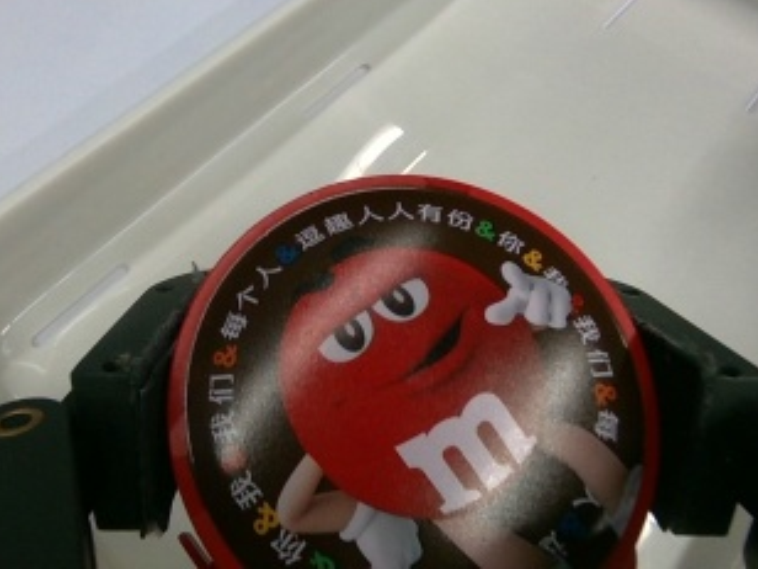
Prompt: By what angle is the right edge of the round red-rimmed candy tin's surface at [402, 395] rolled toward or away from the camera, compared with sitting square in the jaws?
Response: 2° away.

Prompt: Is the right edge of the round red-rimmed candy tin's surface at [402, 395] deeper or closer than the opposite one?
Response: Deeper.

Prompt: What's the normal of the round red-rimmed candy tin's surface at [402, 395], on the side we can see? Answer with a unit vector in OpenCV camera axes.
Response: (0.10, -0.30, -0.95)

